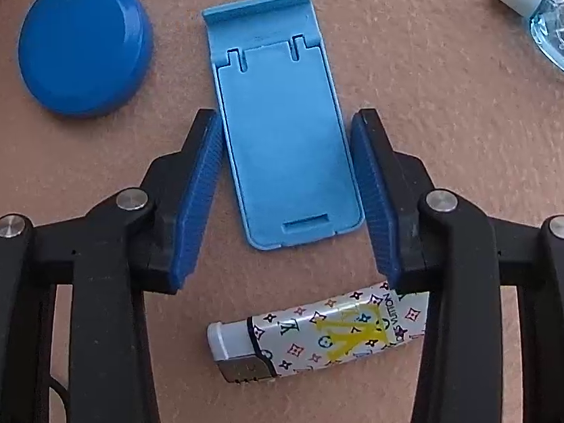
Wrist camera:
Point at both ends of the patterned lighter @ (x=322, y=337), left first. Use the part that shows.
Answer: (x=210, y=357) and (x=430, y=301)
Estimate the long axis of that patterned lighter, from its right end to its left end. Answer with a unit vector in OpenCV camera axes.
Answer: (-0.96, 0.26, 0.07)
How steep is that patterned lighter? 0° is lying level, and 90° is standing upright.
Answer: 0°
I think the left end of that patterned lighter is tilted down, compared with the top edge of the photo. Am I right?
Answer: Yes
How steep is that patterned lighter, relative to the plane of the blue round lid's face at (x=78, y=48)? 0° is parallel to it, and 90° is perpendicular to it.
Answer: 1°
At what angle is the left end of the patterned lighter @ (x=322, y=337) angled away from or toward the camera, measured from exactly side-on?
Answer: Away by 4°
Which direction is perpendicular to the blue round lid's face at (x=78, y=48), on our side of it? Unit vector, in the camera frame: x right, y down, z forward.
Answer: (-0.01, 0.12, -0.99)
